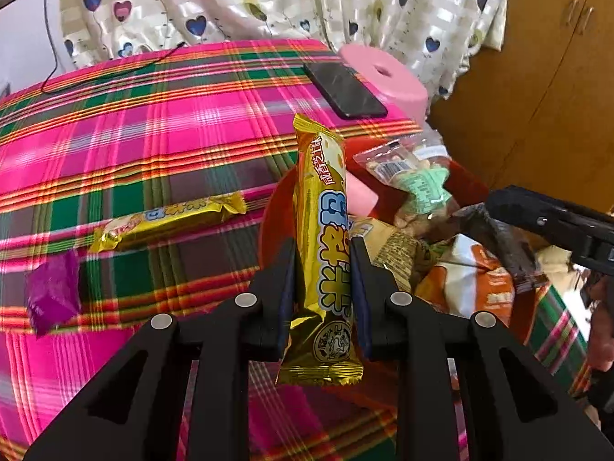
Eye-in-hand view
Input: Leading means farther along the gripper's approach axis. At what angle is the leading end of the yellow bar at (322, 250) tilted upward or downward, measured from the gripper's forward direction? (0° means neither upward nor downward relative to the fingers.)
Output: up by 38°
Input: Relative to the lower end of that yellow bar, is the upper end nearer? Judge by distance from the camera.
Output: nope
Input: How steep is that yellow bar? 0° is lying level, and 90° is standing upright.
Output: 8°
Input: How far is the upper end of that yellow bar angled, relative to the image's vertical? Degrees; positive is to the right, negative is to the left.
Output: -1
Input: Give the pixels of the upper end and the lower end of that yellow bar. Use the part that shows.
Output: (321, 114) and (324, 385)
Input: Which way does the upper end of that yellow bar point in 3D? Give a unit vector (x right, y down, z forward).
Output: [0.02, -0.90, 0.43]
